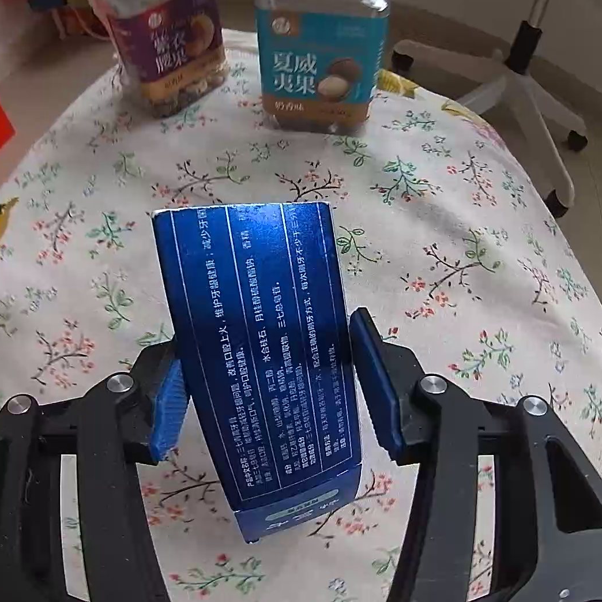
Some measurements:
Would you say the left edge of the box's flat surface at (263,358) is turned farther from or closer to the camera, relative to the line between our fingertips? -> Closer to the camera
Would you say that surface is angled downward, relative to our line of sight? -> Yes
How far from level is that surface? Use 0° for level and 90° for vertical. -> 36°
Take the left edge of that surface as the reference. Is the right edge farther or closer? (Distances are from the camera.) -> Farther
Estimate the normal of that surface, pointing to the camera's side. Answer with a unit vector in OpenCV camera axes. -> (0.45, 0.12, -0.88)
